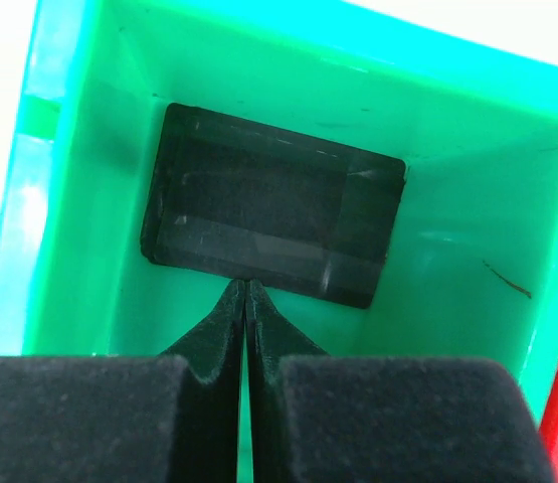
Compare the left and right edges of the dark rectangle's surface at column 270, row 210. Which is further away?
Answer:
The right edge
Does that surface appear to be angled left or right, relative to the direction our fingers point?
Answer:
Right
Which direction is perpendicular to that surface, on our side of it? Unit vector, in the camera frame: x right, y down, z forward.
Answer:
x=0.18, y=0.10, z=-0.98
